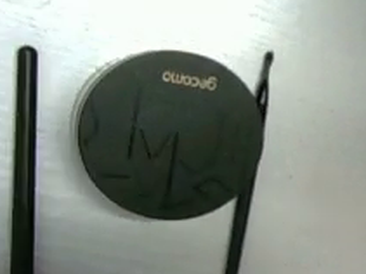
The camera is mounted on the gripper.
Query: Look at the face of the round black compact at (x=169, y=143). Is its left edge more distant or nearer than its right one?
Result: Nearer.
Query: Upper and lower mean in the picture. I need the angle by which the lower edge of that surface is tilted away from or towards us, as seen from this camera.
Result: 7 deg away from us.
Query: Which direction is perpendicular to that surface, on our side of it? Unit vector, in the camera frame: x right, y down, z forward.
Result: x=0.17, y=0.12, z=-0.98
